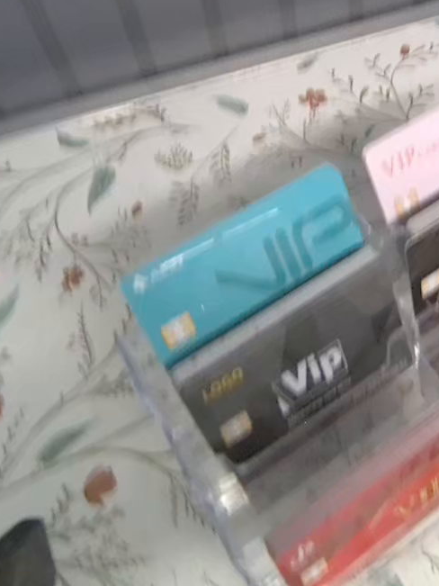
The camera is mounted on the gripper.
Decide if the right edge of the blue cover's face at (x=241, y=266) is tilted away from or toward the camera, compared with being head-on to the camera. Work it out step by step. Normal (right, down, forward): (0.23, 0.33, -0.92)
Result: away from the camera
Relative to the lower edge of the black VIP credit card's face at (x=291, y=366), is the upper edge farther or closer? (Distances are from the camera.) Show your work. Normal (right, down, forward): (0.28, 0.46, -0.84)
Result: closer
